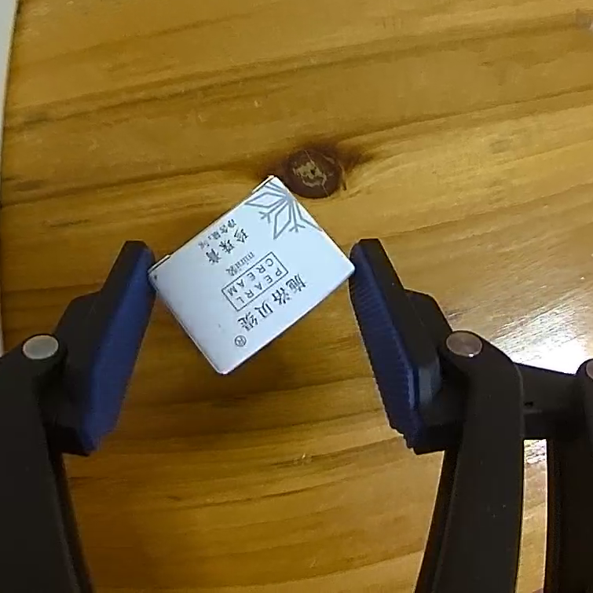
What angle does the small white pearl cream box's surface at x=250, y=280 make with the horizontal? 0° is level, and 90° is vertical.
5°
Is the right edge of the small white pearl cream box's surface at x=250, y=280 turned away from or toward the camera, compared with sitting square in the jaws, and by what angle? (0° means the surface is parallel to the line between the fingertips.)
1° toward
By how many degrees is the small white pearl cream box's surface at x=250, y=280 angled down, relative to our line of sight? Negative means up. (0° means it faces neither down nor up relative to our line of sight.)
-5
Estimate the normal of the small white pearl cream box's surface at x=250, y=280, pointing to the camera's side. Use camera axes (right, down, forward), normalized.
[0.07, -0.05, -1.00]
